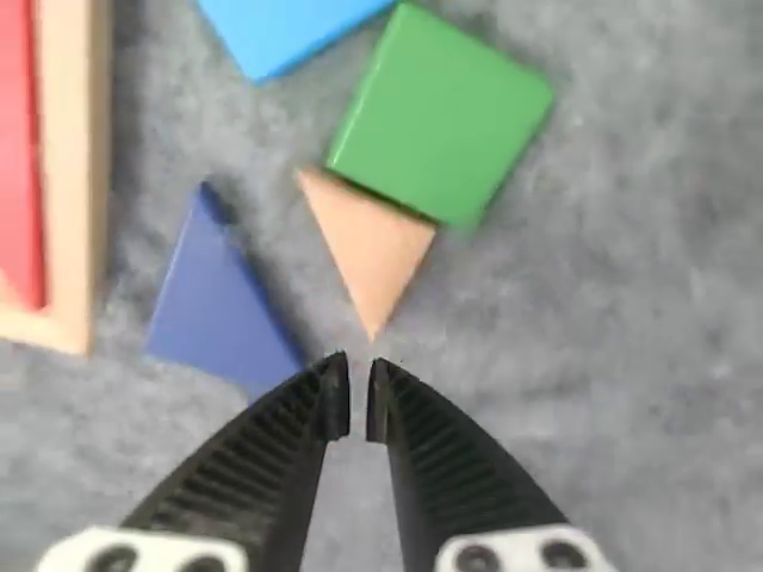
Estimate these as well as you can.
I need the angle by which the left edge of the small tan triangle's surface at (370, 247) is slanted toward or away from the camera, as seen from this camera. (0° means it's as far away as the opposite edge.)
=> 3° away from the camera.
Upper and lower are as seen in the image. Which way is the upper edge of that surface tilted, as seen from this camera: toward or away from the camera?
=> Toward the camera.
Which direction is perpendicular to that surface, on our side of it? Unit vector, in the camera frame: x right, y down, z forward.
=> [-0.03, 0.48, -0.88]
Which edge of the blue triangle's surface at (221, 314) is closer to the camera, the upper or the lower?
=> The upper edge.
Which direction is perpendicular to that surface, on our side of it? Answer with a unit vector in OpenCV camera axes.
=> [-0.01, 0.45, -0.89]
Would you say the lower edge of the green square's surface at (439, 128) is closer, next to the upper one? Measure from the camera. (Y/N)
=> N
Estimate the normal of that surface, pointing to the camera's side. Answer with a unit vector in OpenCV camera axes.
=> [0.00, 0.47, -0.88]
